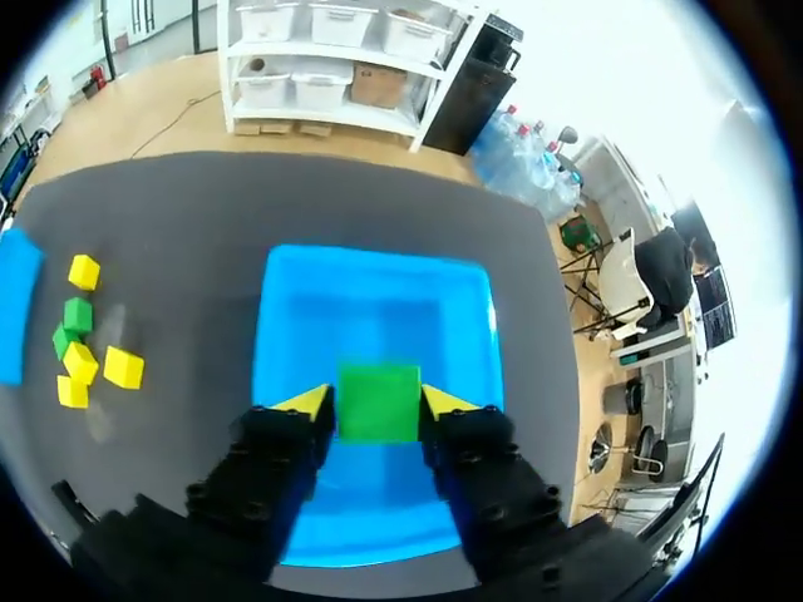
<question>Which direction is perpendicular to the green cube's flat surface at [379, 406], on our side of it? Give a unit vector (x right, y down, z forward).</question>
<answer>(0.11, -0.19, -0.98)</answer>
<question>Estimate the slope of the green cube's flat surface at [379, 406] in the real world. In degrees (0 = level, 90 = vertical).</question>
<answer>15°</answer>
